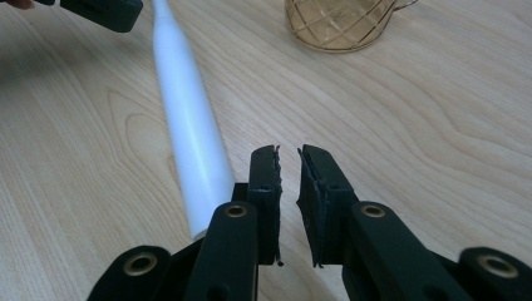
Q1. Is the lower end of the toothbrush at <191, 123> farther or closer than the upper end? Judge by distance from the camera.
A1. Closer

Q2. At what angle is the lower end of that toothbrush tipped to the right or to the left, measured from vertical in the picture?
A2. To the right by 15 degrees

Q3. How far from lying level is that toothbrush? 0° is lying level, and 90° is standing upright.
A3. 2 degrees

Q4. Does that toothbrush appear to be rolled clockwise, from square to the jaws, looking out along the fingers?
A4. No

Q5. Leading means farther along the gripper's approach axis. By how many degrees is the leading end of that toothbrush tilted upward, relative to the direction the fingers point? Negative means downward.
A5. 45

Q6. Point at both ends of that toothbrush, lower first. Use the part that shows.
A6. <221, 232> and <158, 0>

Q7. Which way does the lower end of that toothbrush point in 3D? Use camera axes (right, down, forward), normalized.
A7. [0.33, 0.84, -0.43]

